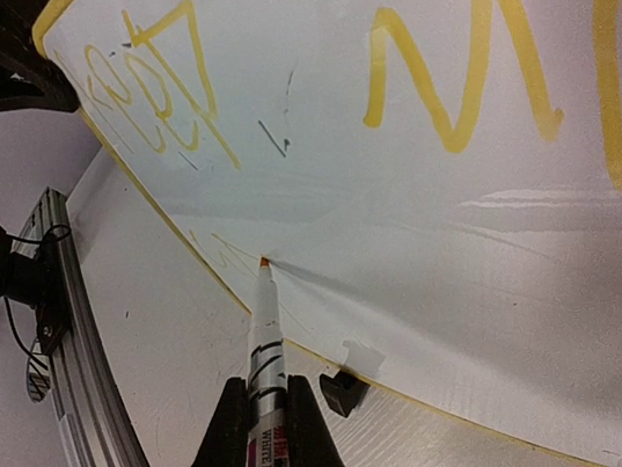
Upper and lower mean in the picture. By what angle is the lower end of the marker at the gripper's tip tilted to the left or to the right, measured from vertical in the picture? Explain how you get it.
Ends: lower (267, 466); upper (266, 257)
Result: 0 degrees
